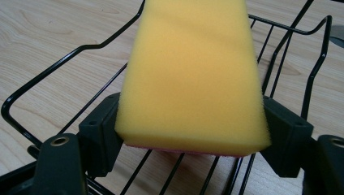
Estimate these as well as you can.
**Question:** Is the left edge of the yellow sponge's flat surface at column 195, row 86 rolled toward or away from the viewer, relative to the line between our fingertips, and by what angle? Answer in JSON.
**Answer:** {"direction": "none", "degrees": 0}

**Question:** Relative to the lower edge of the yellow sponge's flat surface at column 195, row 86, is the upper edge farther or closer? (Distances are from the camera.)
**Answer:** Farther

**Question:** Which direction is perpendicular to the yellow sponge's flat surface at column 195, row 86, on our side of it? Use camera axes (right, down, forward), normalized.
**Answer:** x=0.02, y=-0.41, z=-0.91

